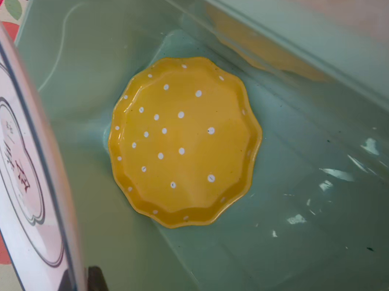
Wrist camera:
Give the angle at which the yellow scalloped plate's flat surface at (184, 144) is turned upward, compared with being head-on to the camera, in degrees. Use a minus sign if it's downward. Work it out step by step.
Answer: Normal (right, down, forward): x=-0.39, y=0.00, z=-0.92
Result: 0
